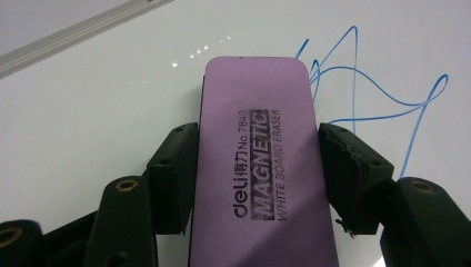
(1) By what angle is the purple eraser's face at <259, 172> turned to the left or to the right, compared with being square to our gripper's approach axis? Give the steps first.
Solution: Normal (right, down, forward): x=0.01, y=-0.43, z=-0.90
Fingers: x=0.00, y=-0.30, z=0.95
Result: Right by 1°
